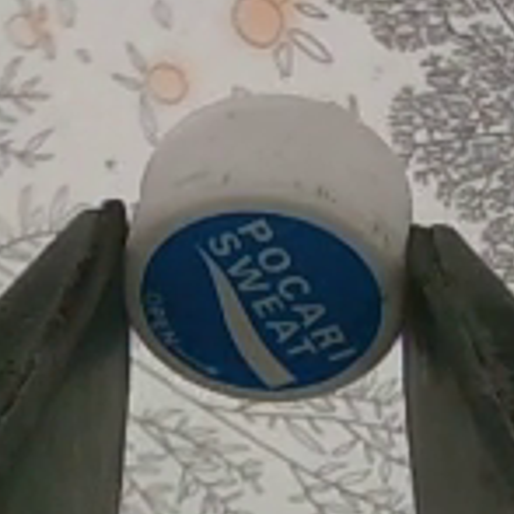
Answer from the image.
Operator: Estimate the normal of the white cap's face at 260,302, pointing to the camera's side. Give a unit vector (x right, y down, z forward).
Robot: (-0.06, 0.61, -0.79)
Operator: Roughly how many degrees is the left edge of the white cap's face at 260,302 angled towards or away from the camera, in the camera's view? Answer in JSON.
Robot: {"direction": "away", "degrees": 4}
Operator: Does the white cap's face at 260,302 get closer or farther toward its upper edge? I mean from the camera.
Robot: Closer
